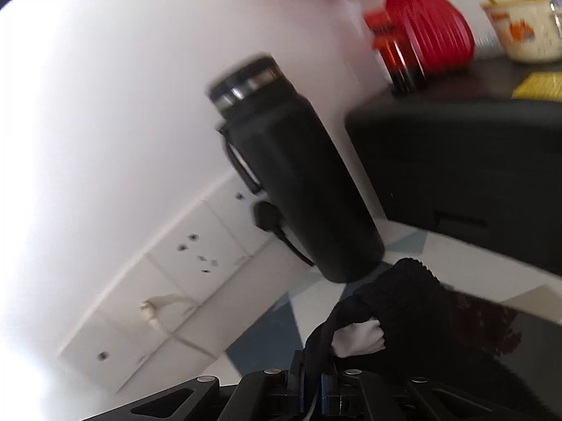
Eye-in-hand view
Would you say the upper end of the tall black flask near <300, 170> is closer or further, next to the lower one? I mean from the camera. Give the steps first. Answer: Ends: upper <235, 69>; lower <362, 276>
Axis, lower to upper (right, down, forward): (-0.53, -0.79, -0.32)
Result: closer
